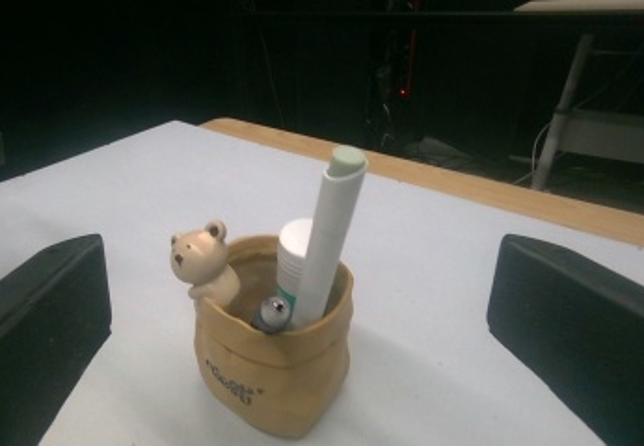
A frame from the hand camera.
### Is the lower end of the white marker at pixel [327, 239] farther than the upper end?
yep

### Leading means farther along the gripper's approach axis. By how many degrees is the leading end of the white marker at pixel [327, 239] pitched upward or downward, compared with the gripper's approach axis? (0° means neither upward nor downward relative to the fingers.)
65 degrees down

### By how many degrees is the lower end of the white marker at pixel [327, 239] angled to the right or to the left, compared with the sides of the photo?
14 degrees left

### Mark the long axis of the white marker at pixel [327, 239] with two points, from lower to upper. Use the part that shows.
[303, 331] and [350, 147]

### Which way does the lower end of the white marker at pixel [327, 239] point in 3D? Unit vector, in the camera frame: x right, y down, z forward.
x=-0.17, y=0.74, z=0.65

